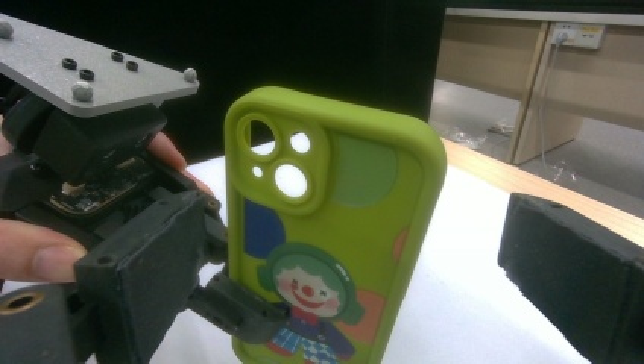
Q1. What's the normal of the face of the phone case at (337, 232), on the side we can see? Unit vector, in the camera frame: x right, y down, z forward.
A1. (-0.37, 0.47, -0.80)

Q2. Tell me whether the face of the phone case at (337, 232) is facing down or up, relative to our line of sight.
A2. Down.

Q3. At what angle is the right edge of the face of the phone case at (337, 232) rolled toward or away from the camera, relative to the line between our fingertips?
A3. 22 degrees toward the camera.

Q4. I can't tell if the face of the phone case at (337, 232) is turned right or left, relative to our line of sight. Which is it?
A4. Left.

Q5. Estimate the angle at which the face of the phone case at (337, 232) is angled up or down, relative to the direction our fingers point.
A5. 12 degrees down.

